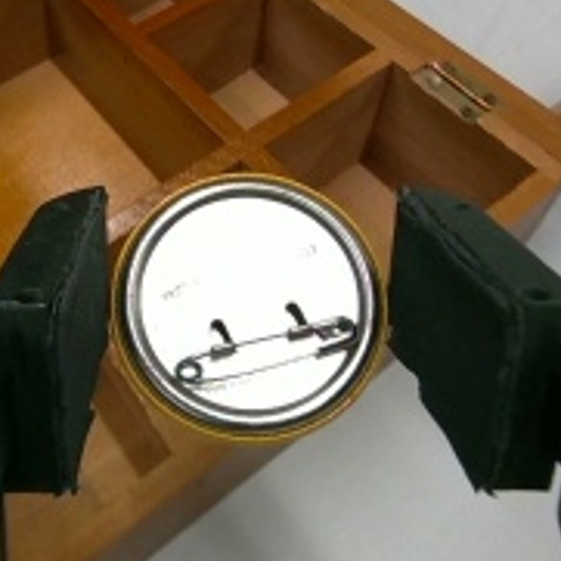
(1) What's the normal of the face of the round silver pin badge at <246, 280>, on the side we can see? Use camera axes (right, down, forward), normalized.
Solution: x=0.09, y=-0.28, z=-0.96
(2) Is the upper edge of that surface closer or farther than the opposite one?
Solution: farther
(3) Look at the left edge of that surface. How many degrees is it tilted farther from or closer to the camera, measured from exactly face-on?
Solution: 3 deg closer to the camera
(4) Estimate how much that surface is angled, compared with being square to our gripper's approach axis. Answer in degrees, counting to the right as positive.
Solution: -3
